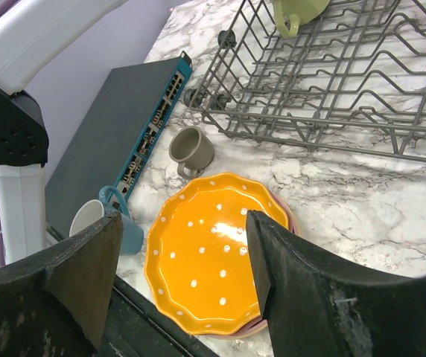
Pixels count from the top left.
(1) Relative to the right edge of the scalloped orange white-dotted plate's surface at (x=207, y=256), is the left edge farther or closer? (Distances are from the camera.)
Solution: Farther.
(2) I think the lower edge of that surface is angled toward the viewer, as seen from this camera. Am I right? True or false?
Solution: True.
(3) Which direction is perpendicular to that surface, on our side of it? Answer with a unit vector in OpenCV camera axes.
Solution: [-0.44, -0.40, -0.80]
